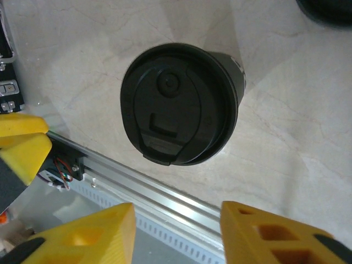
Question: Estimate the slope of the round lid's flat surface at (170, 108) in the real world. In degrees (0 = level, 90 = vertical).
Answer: 6°.

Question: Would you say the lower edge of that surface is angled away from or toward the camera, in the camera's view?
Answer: Away from the camera.

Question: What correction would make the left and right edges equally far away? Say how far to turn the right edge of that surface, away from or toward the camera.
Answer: Turn it away from the camera by 25°.

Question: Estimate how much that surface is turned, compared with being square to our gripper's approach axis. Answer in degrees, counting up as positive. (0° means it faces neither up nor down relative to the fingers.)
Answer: 5

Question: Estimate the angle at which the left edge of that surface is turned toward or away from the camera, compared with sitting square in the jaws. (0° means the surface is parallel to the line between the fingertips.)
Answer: Away from the camera by 23°.

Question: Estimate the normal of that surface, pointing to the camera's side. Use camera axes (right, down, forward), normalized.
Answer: (-0.38, 0.33, -0.86)

